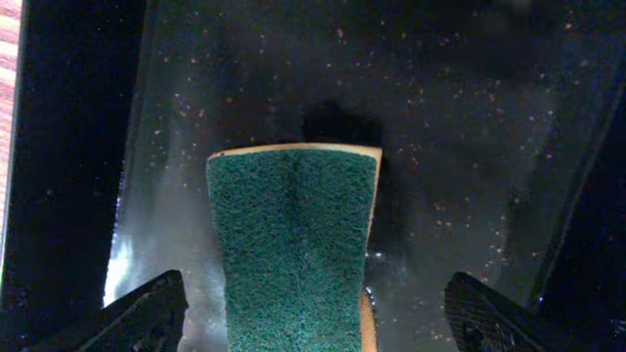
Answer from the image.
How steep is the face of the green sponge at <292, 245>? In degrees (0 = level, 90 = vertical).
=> 2°
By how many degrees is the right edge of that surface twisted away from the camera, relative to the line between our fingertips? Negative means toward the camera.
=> -4
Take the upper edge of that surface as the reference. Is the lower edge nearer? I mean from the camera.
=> Nope
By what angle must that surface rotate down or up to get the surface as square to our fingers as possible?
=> Turn it down by 19°
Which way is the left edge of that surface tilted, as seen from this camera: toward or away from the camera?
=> Away
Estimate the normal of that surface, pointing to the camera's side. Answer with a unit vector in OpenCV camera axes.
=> [-0.08, 0.12, -0.99]
